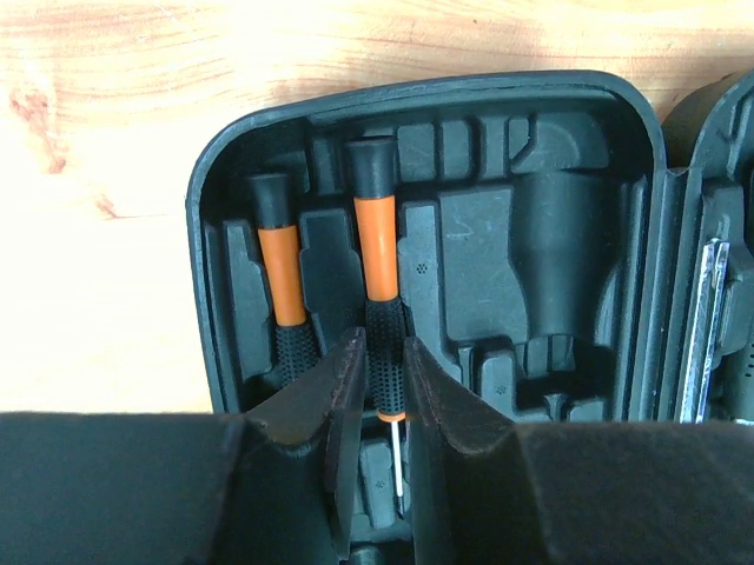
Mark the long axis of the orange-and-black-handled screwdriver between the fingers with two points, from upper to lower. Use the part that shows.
column 370, row 137 and column 398, row 512
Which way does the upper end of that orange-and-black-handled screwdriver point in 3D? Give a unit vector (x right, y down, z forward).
[-0.07, -0.92, -0.39]
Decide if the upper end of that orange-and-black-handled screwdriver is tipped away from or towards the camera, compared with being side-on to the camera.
Towards the camera
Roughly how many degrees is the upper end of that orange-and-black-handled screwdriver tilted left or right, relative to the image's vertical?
4° left
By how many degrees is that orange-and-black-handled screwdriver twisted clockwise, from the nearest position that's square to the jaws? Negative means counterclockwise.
-5
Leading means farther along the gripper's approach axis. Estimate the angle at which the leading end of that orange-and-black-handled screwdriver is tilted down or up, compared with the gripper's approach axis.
64° up
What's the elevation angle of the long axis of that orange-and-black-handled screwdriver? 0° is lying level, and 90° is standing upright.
5°
